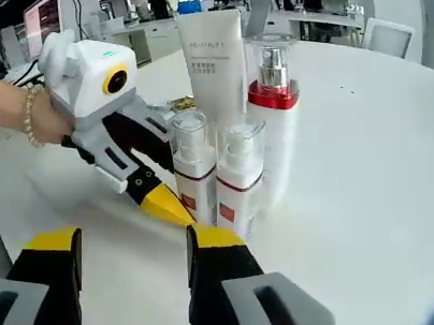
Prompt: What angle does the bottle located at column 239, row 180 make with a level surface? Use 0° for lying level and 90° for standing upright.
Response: 83°

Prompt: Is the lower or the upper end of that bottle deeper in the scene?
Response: Lower

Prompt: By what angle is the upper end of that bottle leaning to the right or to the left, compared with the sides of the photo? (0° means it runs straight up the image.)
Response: 5° right

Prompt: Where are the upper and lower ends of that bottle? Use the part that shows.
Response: column 242, row 122 and column 232, row 238

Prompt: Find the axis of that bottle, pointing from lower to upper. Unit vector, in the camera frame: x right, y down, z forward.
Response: [-0.01, -0.84, -0.55]

